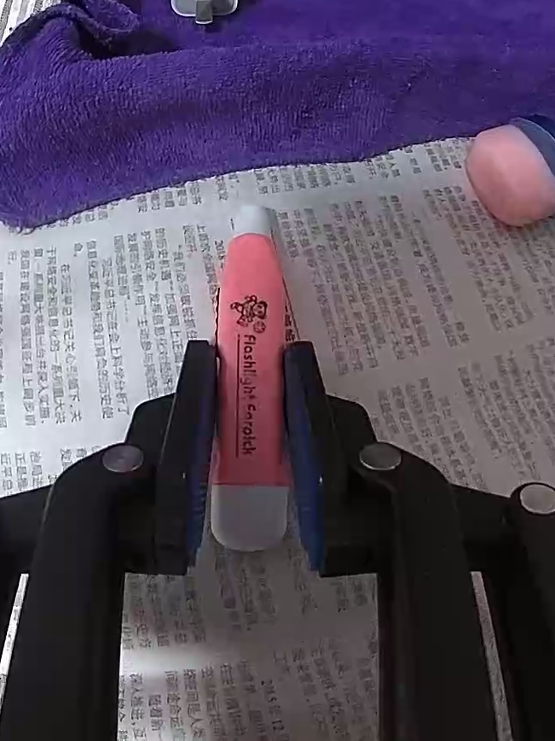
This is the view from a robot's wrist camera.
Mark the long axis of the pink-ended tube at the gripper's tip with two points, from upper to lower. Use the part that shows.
<250, 206> and <250, 551>

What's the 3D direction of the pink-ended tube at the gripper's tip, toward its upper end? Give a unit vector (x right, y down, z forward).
[-0.02, -0.98, 0.22]

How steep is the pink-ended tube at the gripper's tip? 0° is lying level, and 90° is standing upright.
5 deg.

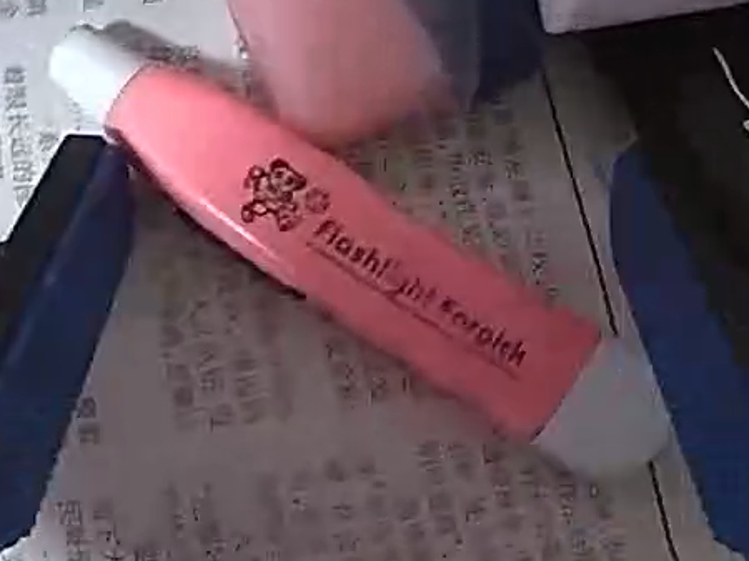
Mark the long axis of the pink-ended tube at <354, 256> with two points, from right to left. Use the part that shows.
<661, 447> and <60, 42>

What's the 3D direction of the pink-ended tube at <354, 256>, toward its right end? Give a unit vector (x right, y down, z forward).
[0.82, 0.57, 0.01]

